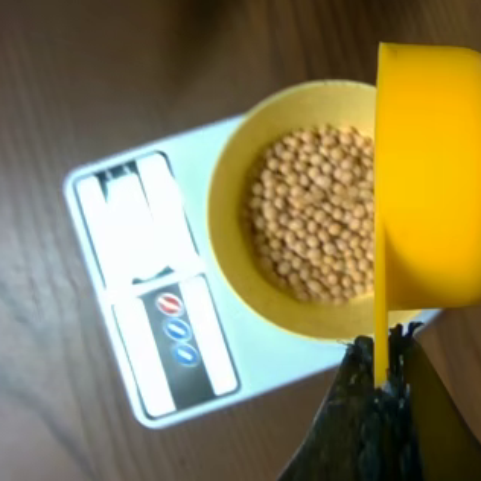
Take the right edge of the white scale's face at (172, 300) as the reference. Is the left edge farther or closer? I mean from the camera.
farther

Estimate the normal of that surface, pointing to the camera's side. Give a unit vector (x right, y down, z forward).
(-0.22, 0.05, -0.97)

